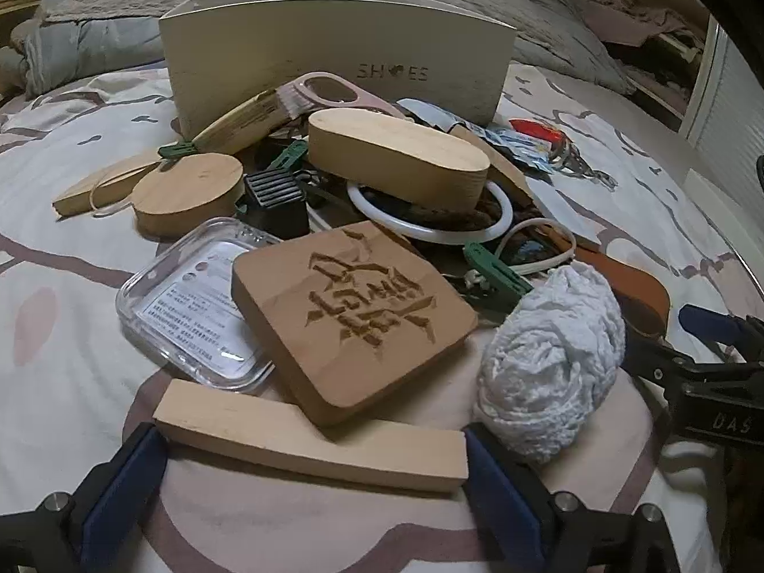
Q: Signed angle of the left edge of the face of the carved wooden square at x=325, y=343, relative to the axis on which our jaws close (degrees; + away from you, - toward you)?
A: -10
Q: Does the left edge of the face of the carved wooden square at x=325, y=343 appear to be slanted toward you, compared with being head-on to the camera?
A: Yes
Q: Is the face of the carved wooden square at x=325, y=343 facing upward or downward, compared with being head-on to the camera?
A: Upward
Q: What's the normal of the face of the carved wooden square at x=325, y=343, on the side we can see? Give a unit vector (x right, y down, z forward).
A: [0.35, -0.64, -0.68]
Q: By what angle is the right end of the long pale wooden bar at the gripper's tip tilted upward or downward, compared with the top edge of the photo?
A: 12° downward
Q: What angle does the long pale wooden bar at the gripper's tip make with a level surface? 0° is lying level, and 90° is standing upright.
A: 1°
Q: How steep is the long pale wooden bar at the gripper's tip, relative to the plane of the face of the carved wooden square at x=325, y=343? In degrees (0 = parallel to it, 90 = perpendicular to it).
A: 10°
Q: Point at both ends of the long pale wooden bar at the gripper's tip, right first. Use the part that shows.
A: x=469, y=470 and x=155, y=406
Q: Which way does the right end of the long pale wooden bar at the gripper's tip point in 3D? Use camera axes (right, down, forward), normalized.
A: [0.98, 0.18, 0.08]
